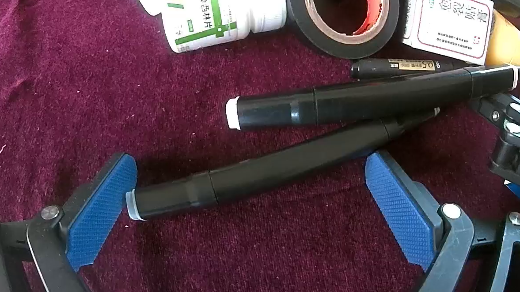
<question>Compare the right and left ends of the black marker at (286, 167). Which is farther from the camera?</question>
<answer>right</answer>
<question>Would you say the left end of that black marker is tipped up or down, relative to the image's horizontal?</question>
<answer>down</answer>
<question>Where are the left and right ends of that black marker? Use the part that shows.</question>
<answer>(127, 206) and (437, 104)</answer>
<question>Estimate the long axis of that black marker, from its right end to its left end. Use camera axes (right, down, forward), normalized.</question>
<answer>(-0.95, 0.29, -0.08)</answer>
